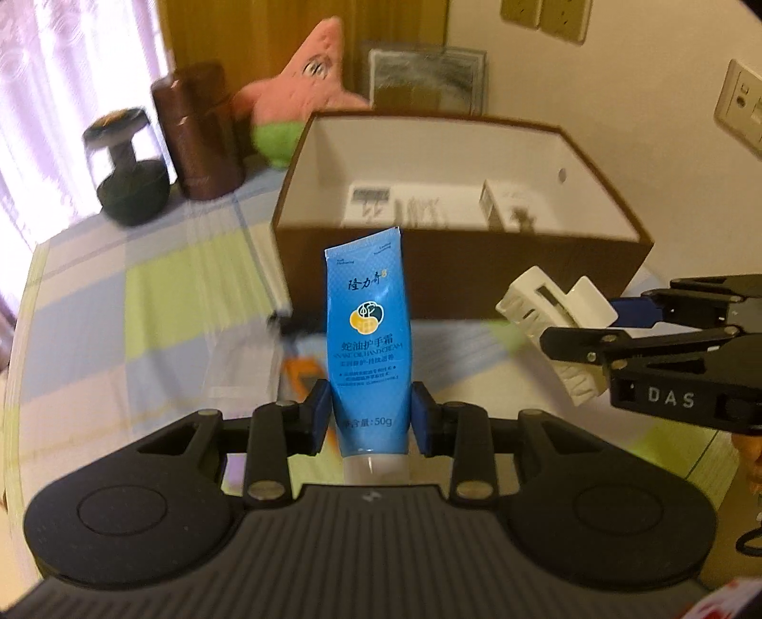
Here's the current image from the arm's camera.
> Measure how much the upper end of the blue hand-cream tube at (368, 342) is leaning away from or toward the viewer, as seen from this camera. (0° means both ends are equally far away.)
away by 21 deg
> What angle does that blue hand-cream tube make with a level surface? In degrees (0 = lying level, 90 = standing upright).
14 deg
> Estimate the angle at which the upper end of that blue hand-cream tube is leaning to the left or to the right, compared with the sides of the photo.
left by 2 deg
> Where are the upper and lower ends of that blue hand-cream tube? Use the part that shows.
(363, 228) and (373, 456)
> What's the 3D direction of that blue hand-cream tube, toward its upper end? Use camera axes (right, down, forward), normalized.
[-0.05, -0.91, 0.41]
